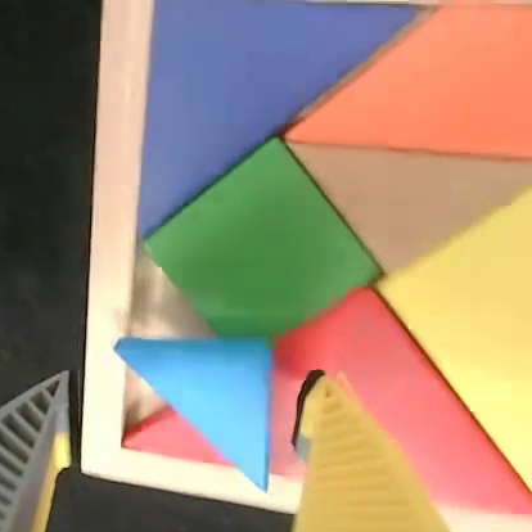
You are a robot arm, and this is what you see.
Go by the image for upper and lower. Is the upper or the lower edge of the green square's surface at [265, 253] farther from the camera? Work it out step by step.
Normal (right, down, forward): (0.04, 0.29, -0.95)
Result: the lower edge
